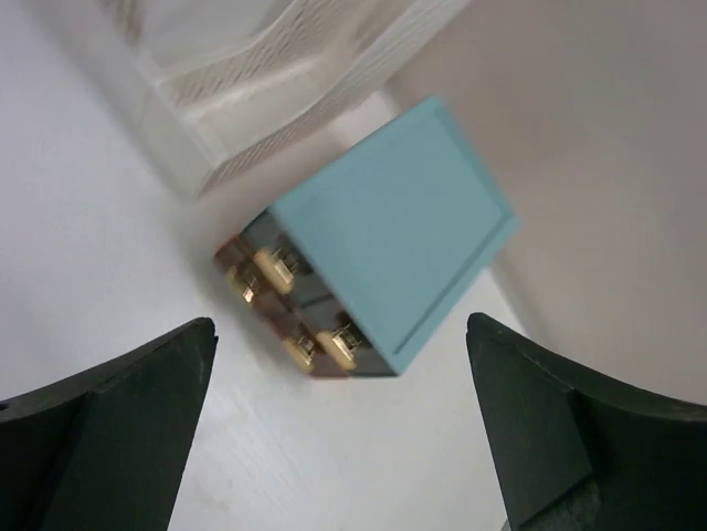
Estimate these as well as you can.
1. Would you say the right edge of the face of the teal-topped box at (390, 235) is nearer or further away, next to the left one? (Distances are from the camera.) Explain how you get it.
Normal (right, down, forward): x=0.54, y=-0.21, z=-0.82
Result: Further away.
